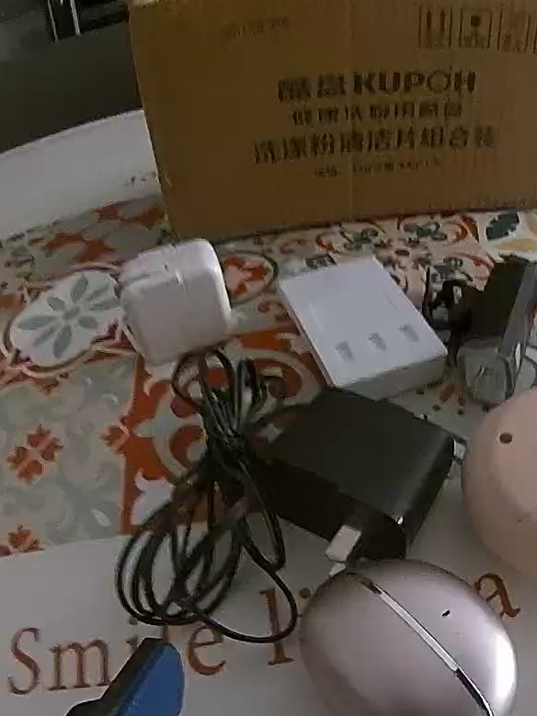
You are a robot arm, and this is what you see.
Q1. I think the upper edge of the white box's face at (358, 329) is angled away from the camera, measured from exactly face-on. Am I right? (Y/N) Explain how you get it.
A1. Normal (right, down, forward): [-0.15, -0.71, -0.69]
Result: Y

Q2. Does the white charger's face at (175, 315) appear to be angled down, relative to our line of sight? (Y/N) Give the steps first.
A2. Normal (right, down, forward): [0.28, 0.62, -0.73]
Result: Y

